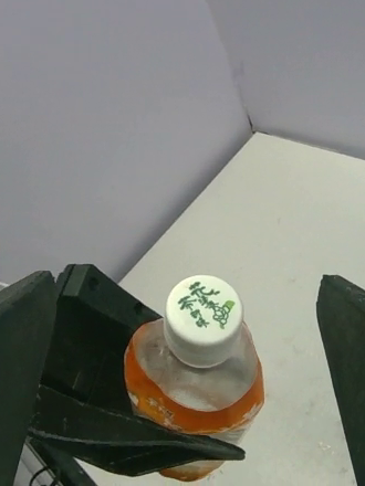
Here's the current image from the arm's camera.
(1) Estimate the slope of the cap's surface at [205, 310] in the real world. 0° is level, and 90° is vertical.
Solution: 21 degrees.
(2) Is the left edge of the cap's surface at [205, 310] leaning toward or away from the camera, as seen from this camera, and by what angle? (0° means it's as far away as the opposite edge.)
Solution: 0 degrees.
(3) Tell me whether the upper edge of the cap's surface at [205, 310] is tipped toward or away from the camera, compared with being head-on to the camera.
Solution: Away.
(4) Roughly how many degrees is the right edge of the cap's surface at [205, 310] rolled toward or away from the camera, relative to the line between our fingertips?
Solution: 1 degree toward.
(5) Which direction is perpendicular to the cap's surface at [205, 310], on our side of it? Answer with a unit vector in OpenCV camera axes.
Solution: [-0.04, -0.52, -0.85]
